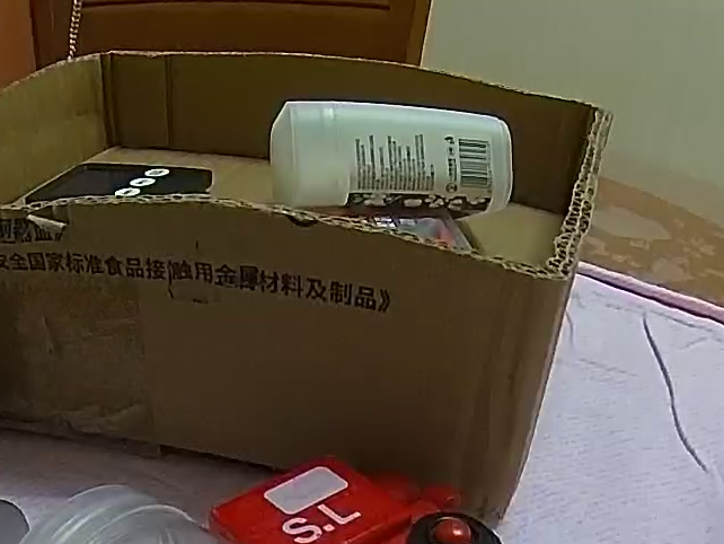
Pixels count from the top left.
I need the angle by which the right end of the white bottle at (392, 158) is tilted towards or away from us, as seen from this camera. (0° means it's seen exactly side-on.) 12 degrees away
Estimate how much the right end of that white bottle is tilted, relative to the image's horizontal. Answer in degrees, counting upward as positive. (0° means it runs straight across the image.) -2
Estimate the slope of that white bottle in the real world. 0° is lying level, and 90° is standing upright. 1 degree
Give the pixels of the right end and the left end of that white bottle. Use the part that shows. (514, 167) and (270, 158)
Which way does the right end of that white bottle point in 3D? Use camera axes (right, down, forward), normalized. x=0.99, y=-0.01, z=0.17
